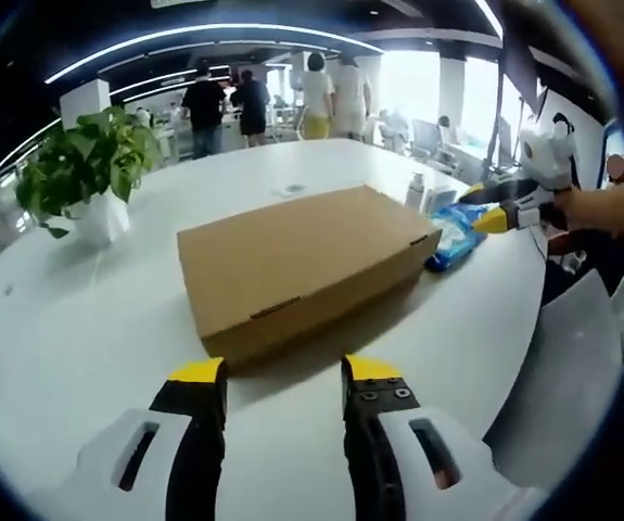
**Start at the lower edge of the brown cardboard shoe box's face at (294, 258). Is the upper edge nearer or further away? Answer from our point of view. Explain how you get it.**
Normal (right, down, forward): (0.04, -0.76, -0.65)
Result: Further away

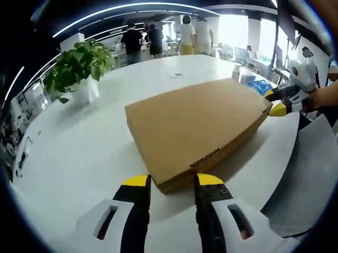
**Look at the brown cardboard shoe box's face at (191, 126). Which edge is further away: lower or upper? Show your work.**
Normal (right, down, forward): (-0.06, -0.69, -0.72)
Result: Upper

